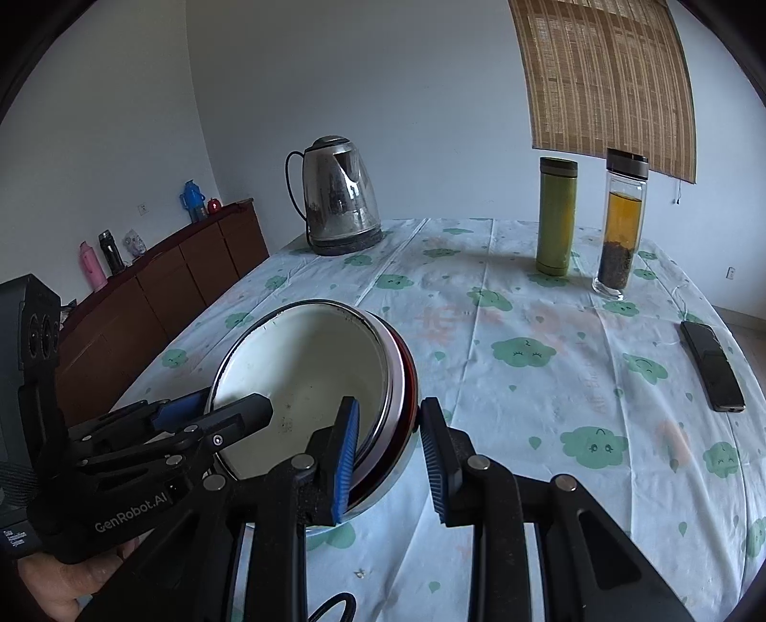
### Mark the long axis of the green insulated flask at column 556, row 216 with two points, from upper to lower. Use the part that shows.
column 557, row 158 and column 550, row 274

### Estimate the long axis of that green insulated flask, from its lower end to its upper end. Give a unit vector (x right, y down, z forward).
(-0.14, -0.84, -0.52)

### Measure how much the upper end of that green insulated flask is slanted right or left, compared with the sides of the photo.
Right by 4 degrees

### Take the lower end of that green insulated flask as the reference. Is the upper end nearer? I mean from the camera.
Yes

